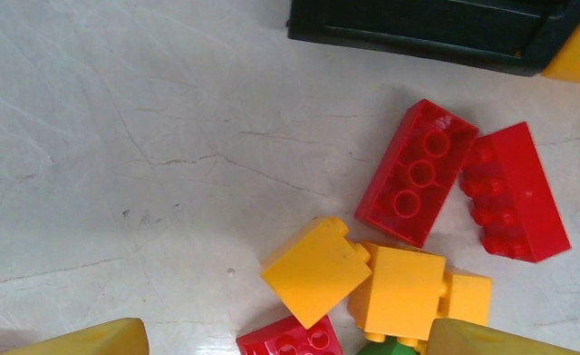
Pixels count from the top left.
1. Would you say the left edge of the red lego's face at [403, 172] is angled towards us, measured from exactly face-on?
yes
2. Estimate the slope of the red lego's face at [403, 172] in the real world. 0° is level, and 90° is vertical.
2°
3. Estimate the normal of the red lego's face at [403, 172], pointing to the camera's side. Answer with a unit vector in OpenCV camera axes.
x=0.07, y=-0.12, z=-0.99
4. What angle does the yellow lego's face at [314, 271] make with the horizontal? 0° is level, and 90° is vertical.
1°
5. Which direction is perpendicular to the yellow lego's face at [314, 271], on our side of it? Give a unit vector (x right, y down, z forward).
x=0.08, y=-0.10, z=-0.99
